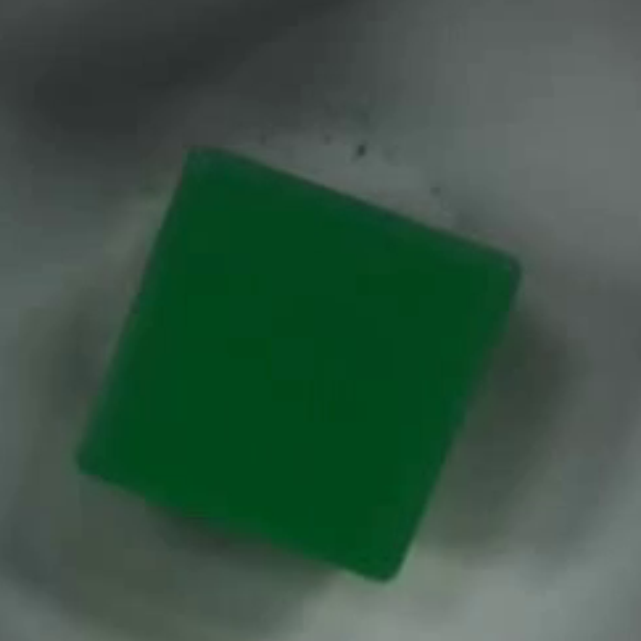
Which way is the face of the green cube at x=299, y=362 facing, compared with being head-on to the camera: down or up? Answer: Down.
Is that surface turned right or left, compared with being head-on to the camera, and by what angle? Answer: 2° right.
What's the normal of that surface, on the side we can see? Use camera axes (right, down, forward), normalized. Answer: (0.04, 0.22, -0.98)
